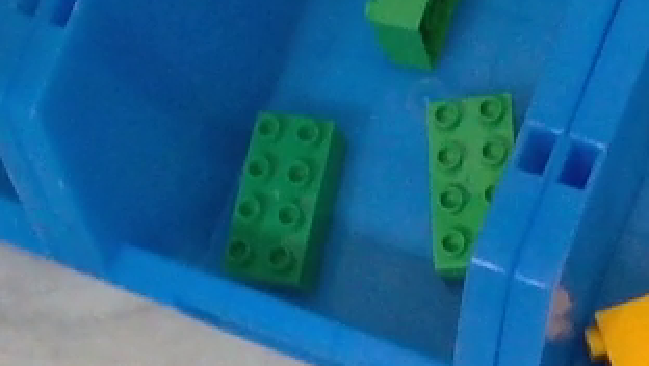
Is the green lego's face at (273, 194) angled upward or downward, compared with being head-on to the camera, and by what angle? Up by 19°.
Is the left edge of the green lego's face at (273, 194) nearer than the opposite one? No.
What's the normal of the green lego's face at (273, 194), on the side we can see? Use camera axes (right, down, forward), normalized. x=-0.26, y=-0.33, z=-0.91
